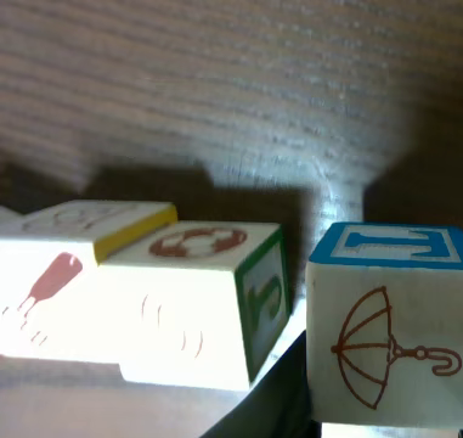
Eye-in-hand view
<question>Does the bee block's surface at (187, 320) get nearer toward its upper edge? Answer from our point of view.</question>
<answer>Yes.</answer>
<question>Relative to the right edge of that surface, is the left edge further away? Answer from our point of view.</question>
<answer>Yes.</answer>
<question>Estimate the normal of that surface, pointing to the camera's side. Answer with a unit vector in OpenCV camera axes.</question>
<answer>x=-0.38, y=0.30, z=-0.87</answer>
